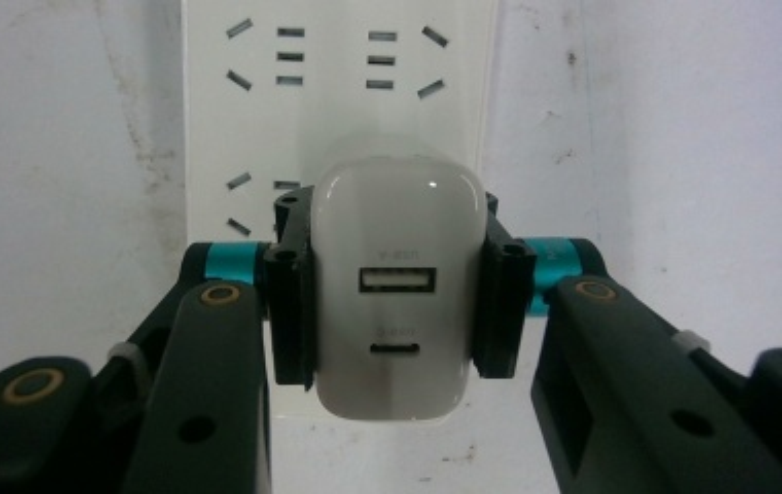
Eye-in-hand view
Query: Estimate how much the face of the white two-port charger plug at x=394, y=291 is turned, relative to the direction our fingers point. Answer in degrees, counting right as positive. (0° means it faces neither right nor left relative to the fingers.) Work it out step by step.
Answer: Normal (right, down, forward): x=0.09, y=0.26, z=-0.96
Fingers: x=-0.10, y=-0.30, z=0.95
Result: -1
